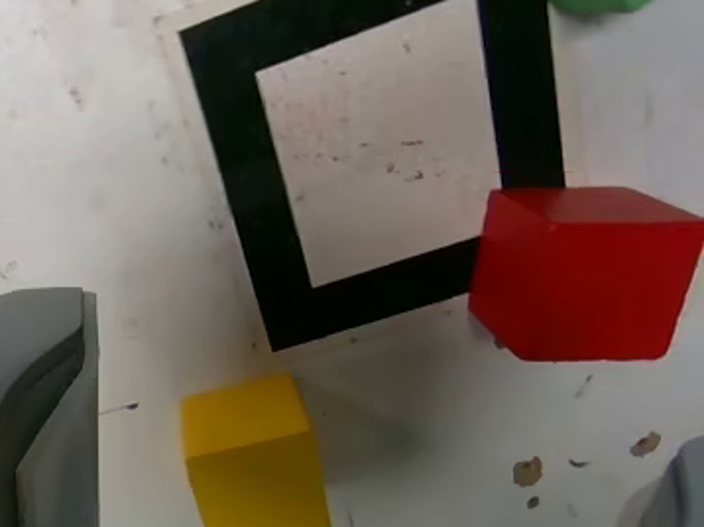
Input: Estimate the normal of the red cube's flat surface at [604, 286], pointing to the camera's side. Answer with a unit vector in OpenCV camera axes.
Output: x=0.16, y=0.33, z=-0.93
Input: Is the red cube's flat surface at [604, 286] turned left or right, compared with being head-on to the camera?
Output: right
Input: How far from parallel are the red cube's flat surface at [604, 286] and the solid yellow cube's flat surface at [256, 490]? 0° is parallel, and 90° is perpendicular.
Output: 5°
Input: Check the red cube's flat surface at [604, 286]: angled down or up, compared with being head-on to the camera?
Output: down
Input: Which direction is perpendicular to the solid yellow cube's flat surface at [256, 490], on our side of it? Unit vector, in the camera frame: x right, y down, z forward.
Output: x=0.23, y=0.31, z=-0.92
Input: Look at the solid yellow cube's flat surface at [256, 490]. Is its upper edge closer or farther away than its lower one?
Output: closer
